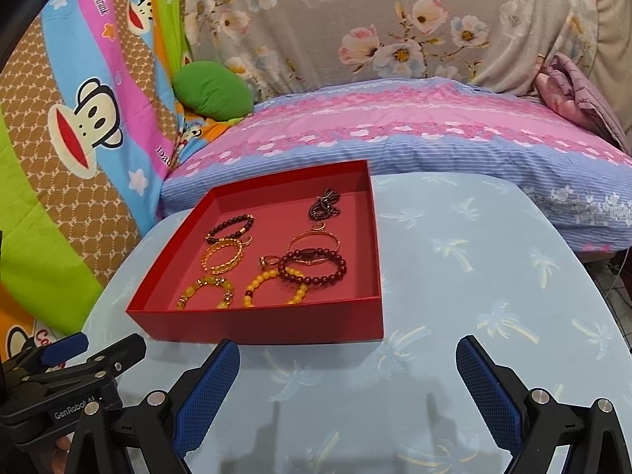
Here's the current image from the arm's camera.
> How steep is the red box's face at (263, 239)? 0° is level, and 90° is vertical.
1 deg
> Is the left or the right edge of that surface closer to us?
Right
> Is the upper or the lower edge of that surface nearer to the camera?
Lower
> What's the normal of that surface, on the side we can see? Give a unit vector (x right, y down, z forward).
x=-0.21, y=-0.79, z=-0.58
